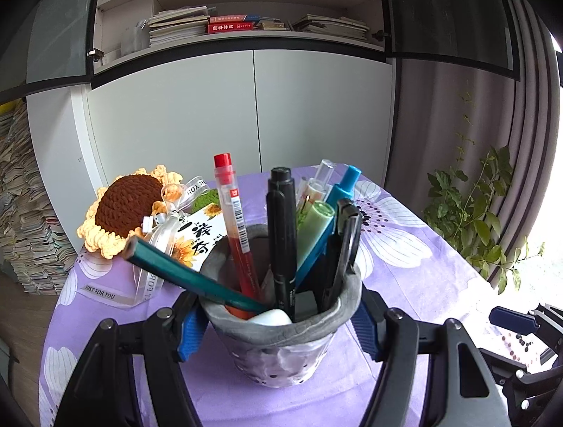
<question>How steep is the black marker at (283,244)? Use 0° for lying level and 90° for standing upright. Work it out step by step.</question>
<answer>Ends: upper (280,167); lower (286,321)
Axis, lower to upper (right, down, forward): [-0.03, -0.93, -0.37]
Up: [-0.03, -0.84, -0.55]
Result: 79°</answer>
